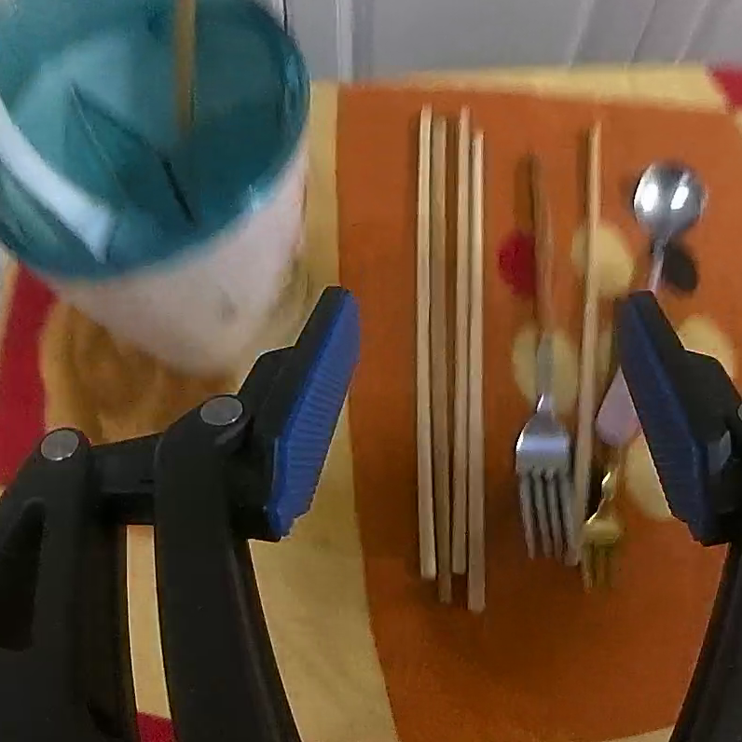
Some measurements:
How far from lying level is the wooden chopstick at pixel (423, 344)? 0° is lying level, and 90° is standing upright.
1°.
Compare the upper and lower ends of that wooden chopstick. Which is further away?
Upper.
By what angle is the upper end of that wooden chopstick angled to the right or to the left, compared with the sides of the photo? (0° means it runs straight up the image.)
0°.
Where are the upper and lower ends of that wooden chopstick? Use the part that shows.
(425, 105) and (428, 580)
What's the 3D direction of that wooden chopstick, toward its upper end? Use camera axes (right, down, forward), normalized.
(0.04, -0.95, 0.30)
